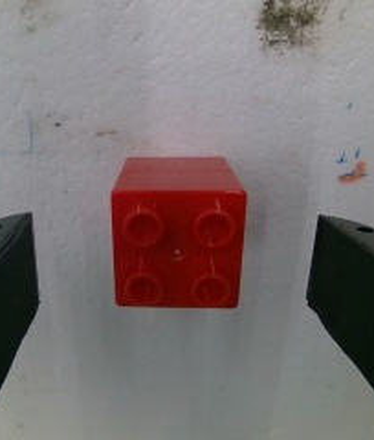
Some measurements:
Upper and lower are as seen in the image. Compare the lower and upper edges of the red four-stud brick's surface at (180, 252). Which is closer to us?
The upper edge.
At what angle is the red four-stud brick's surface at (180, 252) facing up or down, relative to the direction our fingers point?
1 deg down.
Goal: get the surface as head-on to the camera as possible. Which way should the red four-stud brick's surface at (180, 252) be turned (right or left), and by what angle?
Turn it 1 deg left.
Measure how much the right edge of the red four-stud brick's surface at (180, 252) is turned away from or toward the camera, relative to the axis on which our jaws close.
5 deg toward the camera.
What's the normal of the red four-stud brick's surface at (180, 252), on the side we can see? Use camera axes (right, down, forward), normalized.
(0.04, 0.31, -0.95)
